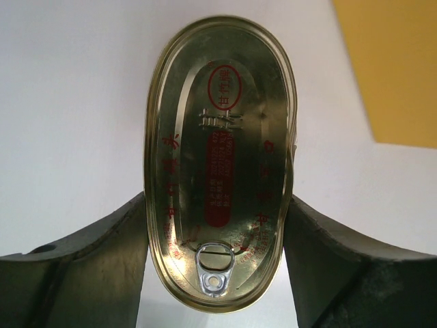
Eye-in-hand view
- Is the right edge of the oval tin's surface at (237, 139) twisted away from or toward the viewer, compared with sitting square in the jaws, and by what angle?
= 4° toward
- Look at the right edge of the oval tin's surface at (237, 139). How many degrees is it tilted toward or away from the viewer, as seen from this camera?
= 0°
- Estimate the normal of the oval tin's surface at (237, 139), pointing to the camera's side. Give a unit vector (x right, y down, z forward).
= x=-0.07, y=0.19, z=-0.98
